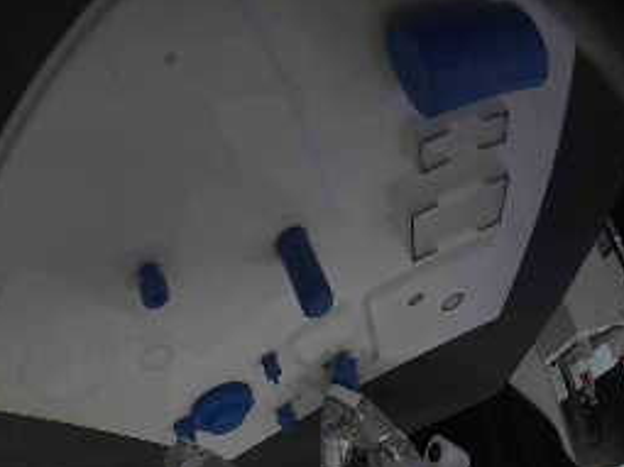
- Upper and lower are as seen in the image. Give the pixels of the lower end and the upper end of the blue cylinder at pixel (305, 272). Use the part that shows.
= (323, 314) and (286, 231)
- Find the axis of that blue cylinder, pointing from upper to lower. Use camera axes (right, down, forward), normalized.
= x=0.42, y=0.70, z=-0.57
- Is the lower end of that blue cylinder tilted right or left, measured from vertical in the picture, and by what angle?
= right by 24°
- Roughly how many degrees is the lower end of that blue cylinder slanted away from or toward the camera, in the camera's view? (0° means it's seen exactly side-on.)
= toward by 32°
